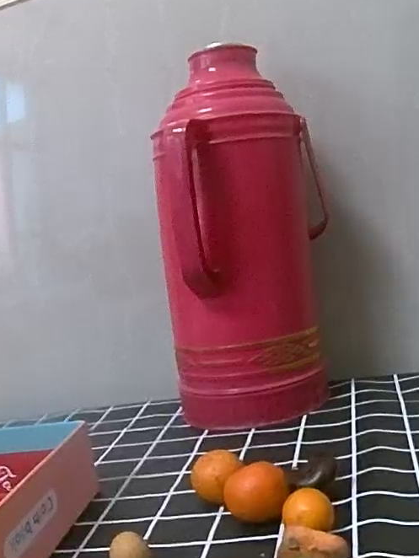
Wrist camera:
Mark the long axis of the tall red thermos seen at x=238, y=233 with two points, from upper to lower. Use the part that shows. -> x=232, y=41 and x=256, y=427
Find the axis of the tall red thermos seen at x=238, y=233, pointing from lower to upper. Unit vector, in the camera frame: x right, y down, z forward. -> (-0.10, -0.99, -0.08)
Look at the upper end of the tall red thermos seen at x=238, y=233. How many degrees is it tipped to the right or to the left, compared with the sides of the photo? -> Left by 4 degrees.
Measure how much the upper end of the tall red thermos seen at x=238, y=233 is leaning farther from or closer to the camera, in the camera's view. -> Closer by 1 degree.
